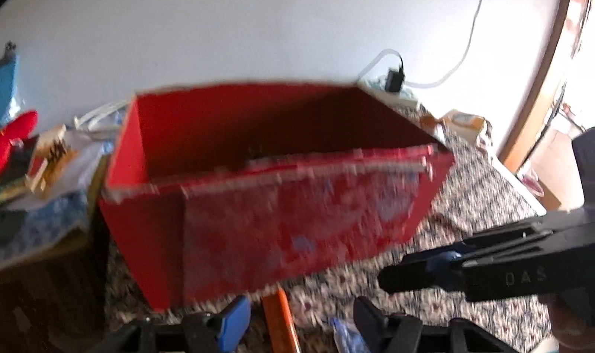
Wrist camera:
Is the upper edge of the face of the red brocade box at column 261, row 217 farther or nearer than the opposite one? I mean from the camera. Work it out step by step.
Normal (right, down, forward): (0.38, 0.58, -0.73)
Result: Nearer.
